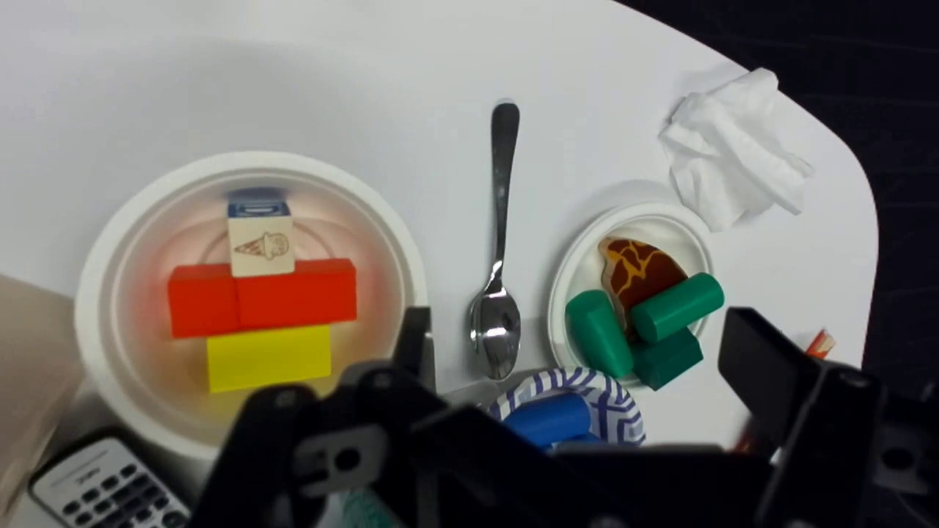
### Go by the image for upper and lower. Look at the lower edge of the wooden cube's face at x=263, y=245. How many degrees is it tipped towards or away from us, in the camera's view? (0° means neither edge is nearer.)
0°

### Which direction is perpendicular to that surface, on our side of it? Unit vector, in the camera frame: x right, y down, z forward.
x=0.41, y=0.04, z=-0.91

